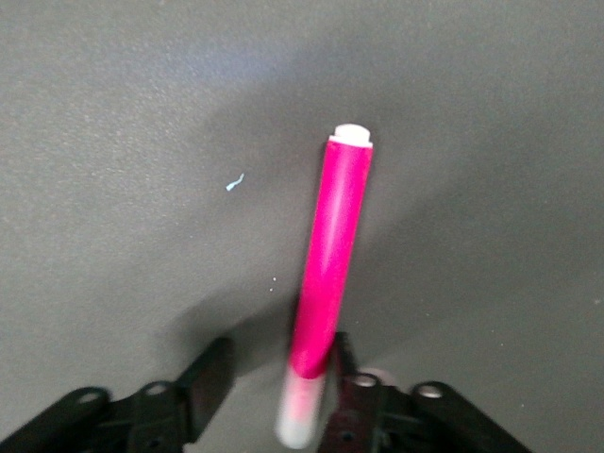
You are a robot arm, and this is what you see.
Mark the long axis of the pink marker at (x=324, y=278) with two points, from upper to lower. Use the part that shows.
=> (x=352, y=124) and (x=293, y=448)
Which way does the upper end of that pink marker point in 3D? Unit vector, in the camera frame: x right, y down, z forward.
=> x=0.15, y=-0.95, z=-0.27
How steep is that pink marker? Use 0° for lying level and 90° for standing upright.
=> 1 degree.
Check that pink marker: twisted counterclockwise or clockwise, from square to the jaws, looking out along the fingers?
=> Clockwise.
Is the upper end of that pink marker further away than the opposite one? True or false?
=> False.
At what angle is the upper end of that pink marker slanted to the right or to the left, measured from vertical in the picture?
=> 10 degrees to the right.
